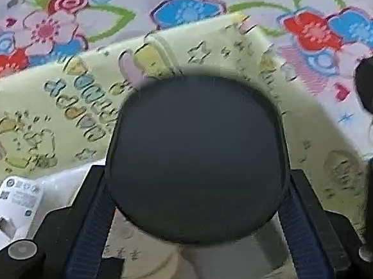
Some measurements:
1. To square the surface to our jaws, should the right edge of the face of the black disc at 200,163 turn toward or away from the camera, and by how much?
turn it 1 degree away from the camera
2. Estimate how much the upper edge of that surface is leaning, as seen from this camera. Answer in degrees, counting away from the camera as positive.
31
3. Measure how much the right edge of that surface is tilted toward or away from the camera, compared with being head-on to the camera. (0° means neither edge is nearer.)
1 degree away
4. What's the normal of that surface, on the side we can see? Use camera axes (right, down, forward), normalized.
[-0.01, -0.56, -0.83]
